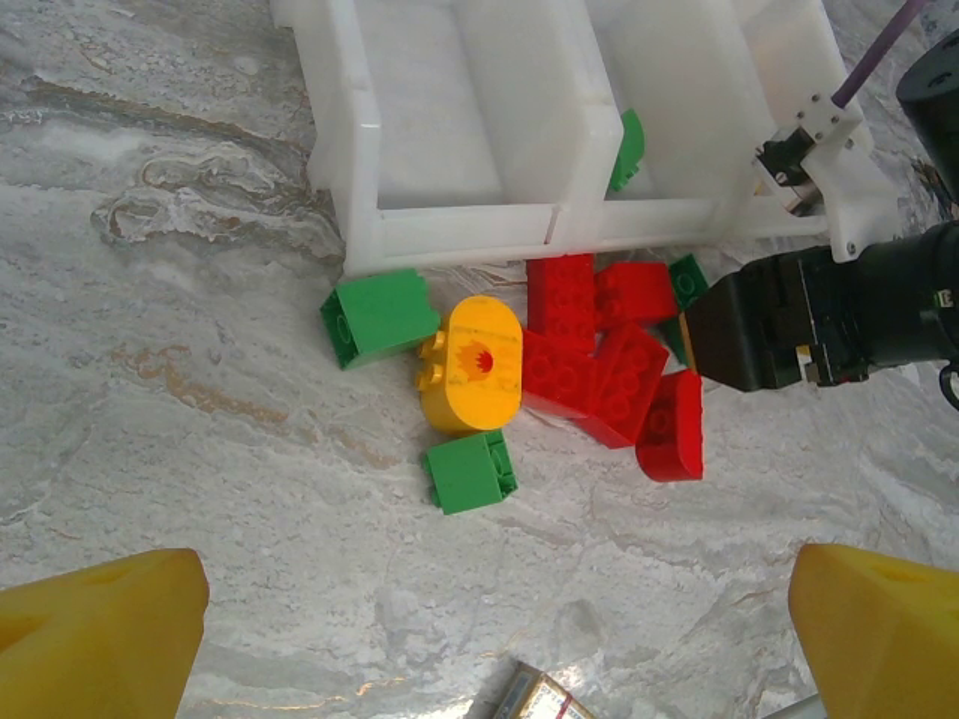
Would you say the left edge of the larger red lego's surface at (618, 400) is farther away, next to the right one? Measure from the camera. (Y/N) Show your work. Normal (right, down, forward): (0.46, -0.23, -0.86)
Result: N
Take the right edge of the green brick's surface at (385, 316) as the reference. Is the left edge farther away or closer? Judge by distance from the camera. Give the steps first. Normal (right, down, forward): (0.45, -0.21, -0.87)
Result: closer
